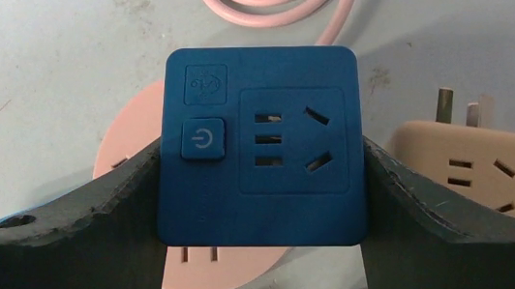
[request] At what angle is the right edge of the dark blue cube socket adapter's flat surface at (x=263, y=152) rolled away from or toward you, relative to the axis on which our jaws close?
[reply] toward me by 1 degree
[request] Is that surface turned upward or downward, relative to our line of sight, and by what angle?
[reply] upward by 10 degrees
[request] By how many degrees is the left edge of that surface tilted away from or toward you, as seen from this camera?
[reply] away from me by 2 degrees
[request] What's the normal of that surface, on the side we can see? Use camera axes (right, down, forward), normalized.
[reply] (-0.06, -0.19, -0.98)
